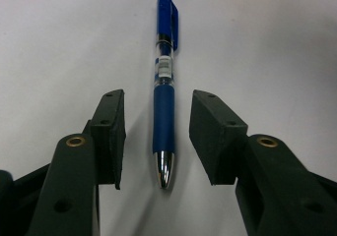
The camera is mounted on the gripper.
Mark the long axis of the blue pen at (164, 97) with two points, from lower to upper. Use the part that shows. (161, 188) and (168, 0)
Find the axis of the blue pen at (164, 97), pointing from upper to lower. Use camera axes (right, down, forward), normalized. x=-0.02, y=0.87, z=-0.48
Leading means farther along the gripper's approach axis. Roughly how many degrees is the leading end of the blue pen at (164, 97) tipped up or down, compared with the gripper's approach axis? 43° up
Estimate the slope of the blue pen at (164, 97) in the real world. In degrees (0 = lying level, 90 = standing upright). 1°
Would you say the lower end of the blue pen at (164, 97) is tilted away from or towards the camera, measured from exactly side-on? towards the camera
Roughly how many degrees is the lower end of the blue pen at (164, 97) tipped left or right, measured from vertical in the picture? 2° left
